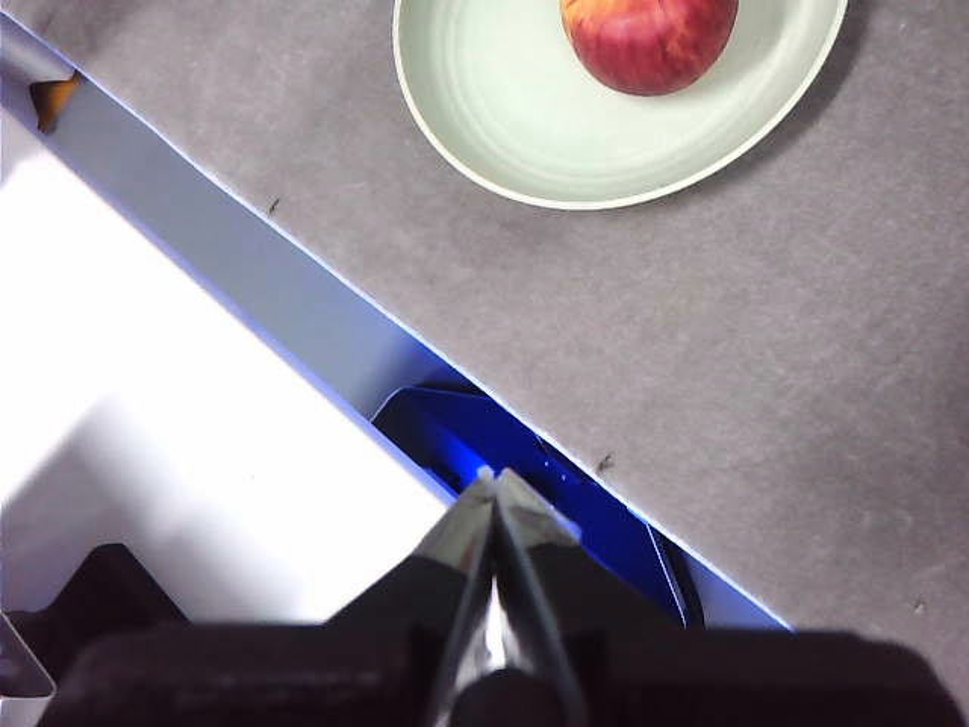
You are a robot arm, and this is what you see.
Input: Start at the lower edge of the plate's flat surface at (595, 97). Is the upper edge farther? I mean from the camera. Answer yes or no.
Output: yes
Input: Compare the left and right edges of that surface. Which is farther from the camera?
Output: left
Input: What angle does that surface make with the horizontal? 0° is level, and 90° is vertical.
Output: 1°
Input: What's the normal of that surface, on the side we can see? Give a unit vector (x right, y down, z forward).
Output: x=-0.32, y=-0.15, z=-0.94
